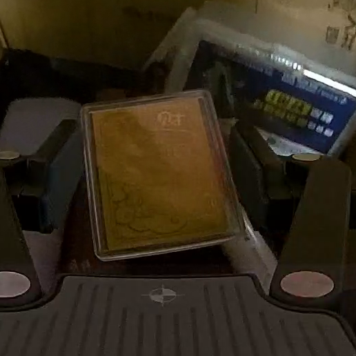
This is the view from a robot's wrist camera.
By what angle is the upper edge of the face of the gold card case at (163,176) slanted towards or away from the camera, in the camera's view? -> Away from the camera by 22 degrees
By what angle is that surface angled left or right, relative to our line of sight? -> Left by 4 degrees
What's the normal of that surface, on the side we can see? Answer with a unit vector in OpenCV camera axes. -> [-0.04, -0.37, -0.93]
